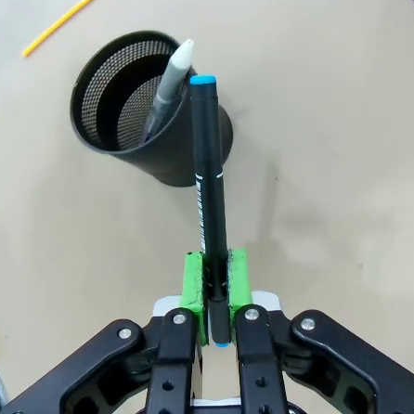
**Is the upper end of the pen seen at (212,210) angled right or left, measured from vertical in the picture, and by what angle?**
3 degrees left

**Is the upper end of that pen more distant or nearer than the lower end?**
nearer

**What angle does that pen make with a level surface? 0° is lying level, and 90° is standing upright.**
31 degrees

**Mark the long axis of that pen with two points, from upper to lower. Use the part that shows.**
(204,75) and (219,345)

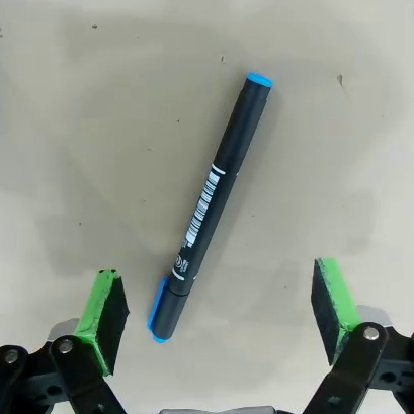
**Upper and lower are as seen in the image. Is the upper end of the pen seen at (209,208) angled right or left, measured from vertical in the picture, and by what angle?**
22 degrees right

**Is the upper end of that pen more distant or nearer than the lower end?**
nearer

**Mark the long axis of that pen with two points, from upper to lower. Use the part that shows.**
(262,76) and (155,341)

